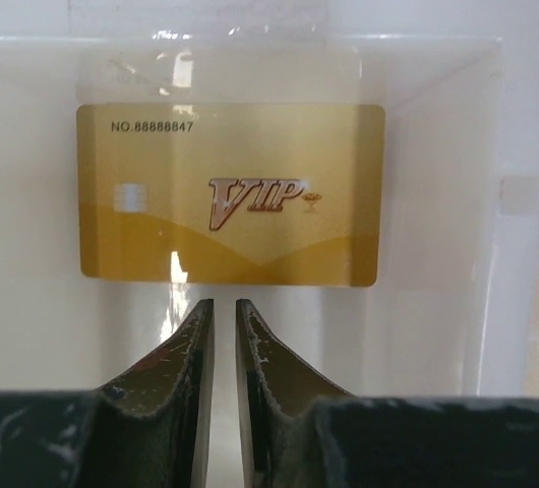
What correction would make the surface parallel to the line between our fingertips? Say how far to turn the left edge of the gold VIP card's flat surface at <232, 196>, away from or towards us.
turn it towards us by 1 degree
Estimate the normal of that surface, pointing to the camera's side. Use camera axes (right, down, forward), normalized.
(0.07, 0.10, -0.99)
